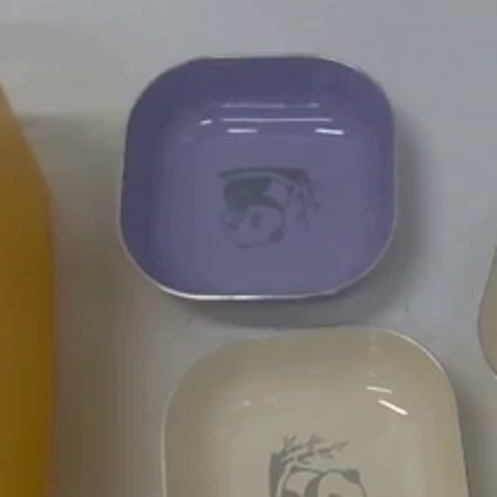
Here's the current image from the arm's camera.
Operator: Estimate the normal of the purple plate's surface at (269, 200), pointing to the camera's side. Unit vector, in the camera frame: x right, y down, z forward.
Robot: x=-0.15, y=-0.50, z=-0.86
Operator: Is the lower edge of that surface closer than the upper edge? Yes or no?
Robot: yes
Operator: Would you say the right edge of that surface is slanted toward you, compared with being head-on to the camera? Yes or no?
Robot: yes
